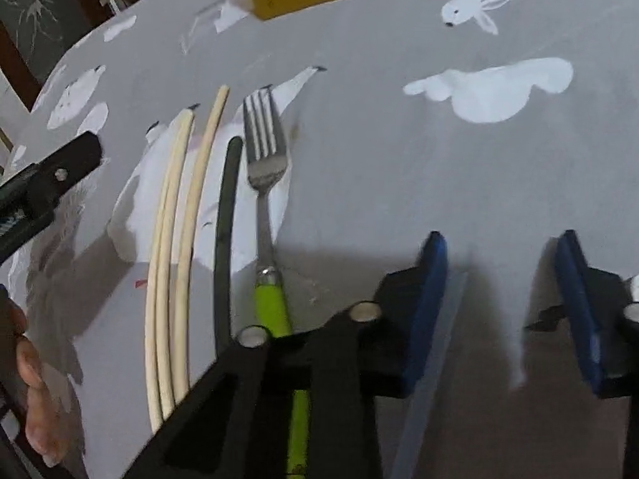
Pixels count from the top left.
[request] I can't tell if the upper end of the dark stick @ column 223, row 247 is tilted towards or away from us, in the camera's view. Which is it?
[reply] Away.
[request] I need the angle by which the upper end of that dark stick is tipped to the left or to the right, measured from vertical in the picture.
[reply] Right by 3°.
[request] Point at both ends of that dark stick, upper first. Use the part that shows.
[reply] column 237, row 135 and column 223, row 359
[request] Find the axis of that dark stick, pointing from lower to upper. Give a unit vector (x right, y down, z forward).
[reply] x=-0.03, y=-0.89, z=0.46
